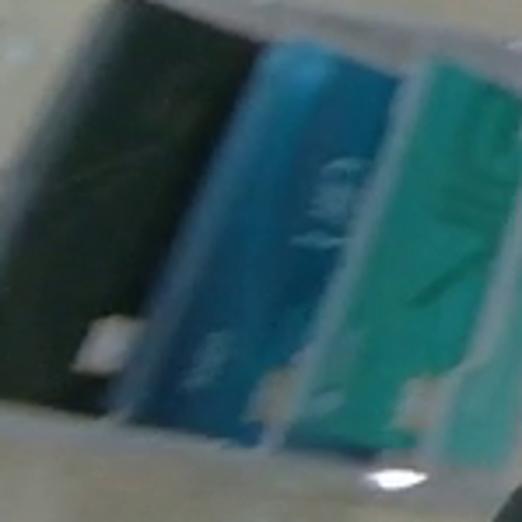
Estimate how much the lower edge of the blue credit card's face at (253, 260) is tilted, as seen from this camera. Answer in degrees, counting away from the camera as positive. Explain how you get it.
Normal (right, down, forward): (0.18, -0.11, -0.98)
Result: -6
